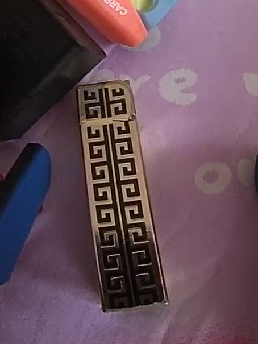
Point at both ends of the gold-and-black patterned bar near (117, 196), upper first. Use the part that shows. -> (102, 81) and (136, 308)
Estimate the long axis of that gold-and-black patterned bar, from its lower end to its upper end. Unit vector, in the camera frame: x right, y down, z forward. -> [-0.14, -0.96, 0.24]
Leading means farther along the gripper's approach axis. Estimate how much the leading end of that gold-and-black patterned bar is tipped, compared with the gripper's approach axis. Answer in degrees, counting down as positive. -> -43
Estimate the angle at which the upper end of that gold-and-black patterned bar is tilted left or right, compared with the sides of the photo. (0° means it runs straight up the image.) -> 9 degrees left
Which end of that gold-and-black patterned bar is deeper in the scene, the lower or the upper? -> Upper
